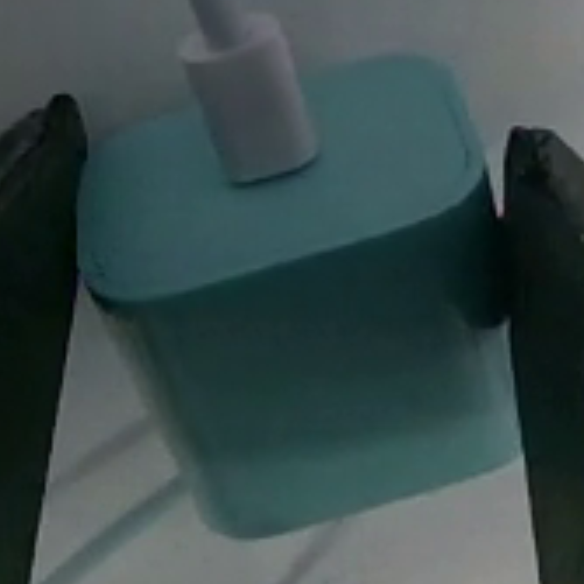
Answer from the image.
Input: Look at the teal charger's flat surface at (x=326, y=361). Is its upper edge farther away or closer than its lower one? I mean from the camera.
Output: closer
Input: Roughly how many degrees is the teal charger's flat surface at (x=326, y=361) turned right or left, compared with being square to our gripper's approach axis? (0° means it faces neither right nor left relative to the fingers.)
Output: right by 11 deg
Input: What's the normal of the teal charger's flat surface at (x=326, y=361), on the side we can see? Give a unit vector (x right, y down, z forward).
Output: x=0.13, y=0.65, z=-0.75
